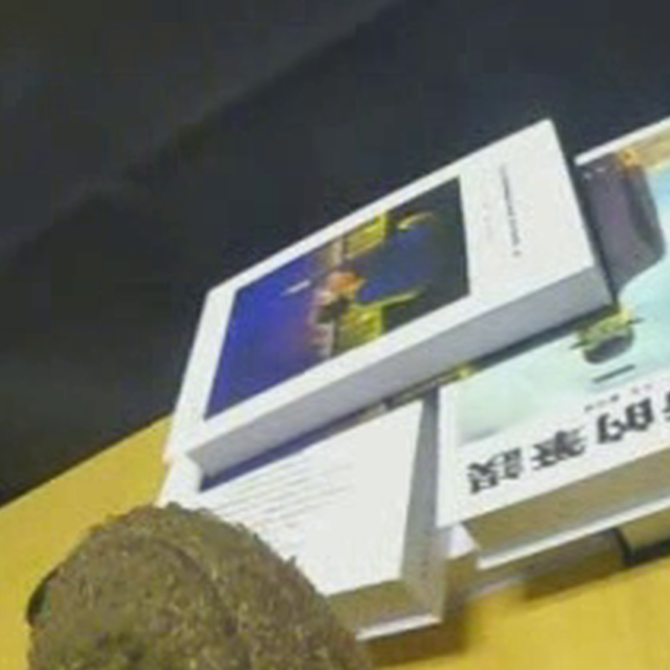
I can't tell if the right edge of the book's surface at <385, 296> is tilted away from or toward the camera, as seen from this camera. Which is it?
Toward.
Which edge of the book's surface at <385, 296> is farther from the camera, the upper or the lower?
Upper.
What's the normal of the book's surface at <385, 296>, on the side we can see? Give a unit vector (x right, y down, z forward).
[-0.57, -0.66, -0.49]
